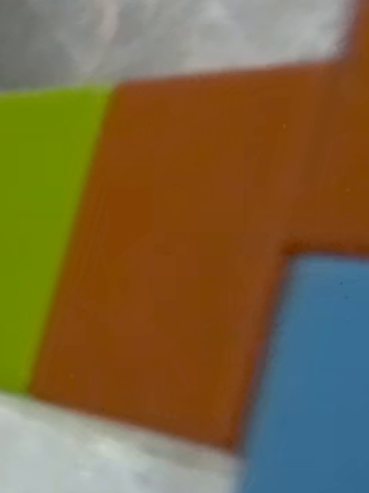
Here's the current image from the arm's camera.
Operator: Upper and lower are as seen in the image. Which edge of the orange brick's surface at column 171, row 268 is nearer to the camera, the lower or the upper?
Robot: lower
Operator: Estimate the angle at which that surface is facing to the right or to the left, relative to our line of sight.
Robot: 39 degrees left
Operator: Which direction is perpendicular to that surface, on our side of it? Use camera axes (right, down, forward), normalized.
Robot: (-0.61, -0.23, -0.75)
